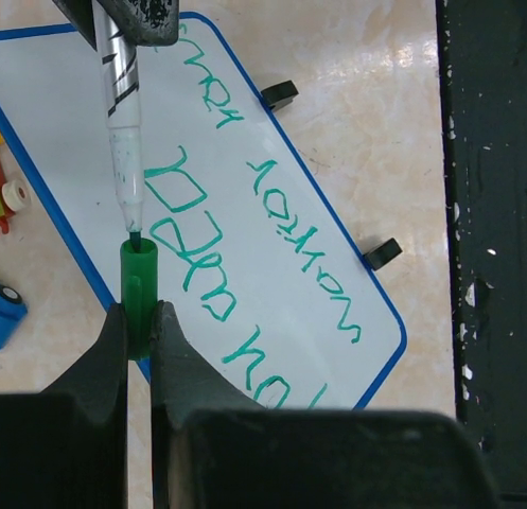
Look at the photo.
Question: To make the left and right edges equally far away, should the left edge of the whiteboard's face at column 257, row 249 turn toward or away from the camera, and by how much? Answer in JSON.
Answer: {"turn": "away", "degrees": 45}

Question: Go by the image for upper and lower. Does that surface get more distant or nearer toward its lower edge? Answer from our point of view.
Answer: nearer

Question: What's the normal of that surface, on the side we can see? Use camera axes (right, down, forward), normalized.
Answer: [0.67, -0.36, -0.65]

